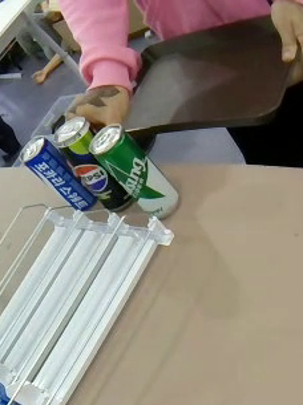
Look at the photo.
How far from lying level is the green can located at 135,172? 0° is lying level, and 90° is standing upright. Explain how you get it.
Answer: Ends: lower 171,212; upper 97,133
Axis, upper to lower (right, down, forward): (0.58, 0.64, 0.50)
Up: (-0.51, -0.62, -0.60)
Result: 83°
